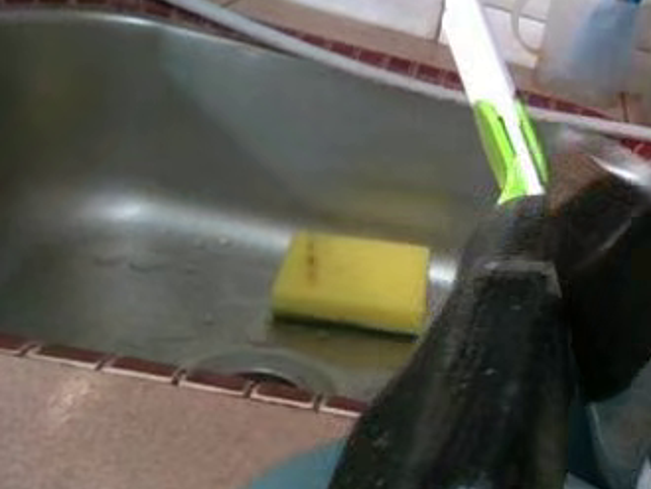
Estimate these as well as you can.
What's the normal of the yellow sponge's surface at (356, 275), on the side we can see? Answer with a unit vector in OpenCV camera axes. x=0.05, y=-0.72, z=-0.69
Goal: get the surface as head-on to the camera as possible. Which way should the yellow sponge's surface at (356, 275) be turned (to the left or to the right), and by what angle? turn it to the left by 6°
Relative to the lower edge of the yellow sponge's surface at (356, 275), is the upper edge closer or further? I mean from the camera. further
